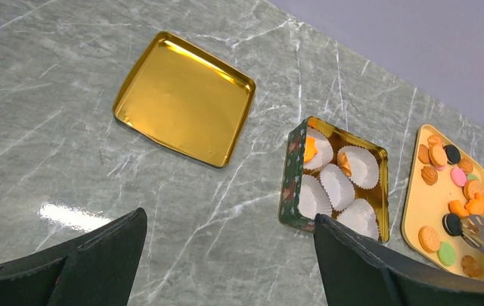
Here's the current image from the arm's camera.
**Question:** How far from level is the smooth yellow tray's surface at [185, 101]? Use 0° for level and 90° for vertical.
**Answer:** 0°

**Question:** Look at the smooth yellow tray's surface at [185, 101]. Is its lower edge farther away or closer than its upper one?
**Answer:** Closer

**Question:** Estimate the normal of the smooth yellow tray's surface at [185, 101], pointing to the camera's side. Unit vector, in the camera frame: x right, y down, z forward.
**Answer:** x=0.39, y=-0.38, z=-0.84

